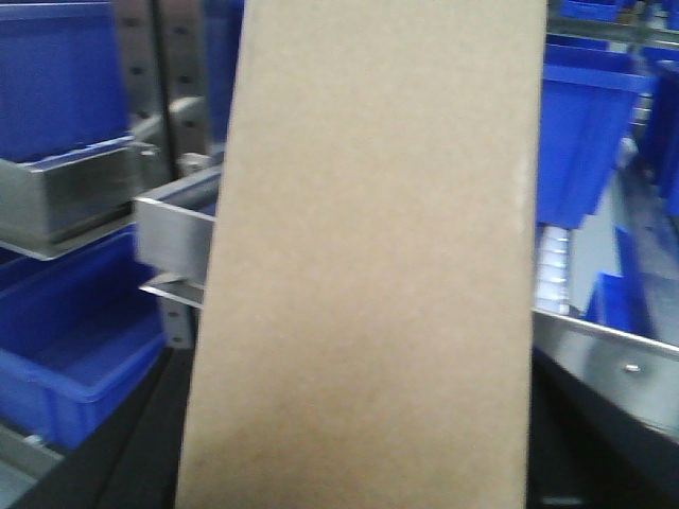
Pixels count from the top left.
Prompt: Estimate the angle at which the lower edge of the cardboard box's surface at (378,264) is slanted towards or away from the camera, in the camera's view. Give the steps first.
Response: Normal (right, down, forward): x=-0.05, y=-0.10, z=-0.99
Result: 4° towards the camera

